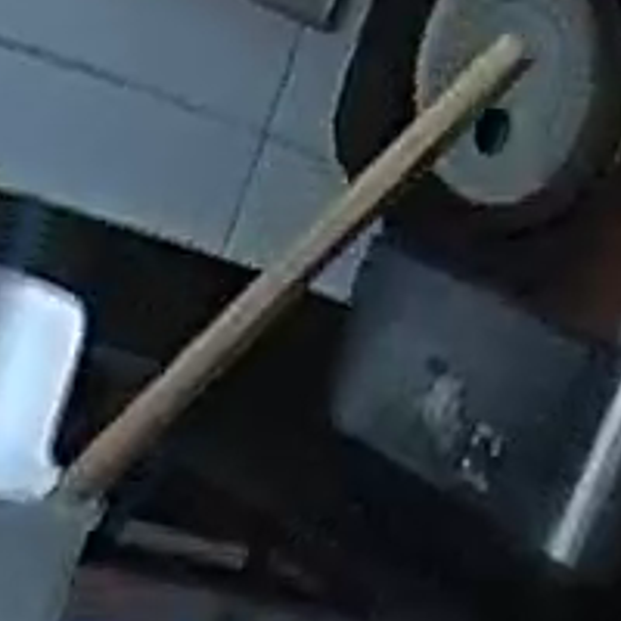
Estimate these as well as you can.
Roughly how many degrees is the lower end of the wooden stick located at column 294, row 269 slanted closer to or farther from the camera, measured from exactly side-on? 16 degrees farther.
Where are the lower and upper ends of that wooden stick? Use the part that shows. column 67, row 503 and column 522, row 44
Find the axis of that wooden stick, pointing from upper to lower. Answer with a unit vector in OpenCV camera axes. x=-0.67, y=0.69, z=0.28
